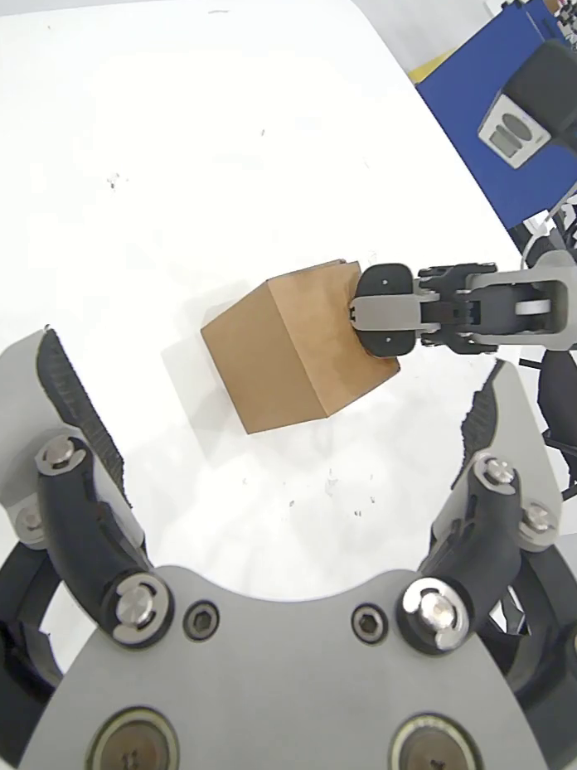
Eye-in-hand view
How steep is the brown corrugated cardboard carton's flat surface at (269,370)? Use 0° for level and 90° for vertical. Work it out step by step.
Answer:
Normal (right, down, forward): x=-0.64, y=0.38, z=-0.67
Up: x=0.61, y=-0.23, z=-0.76
Result: 88 degrees.
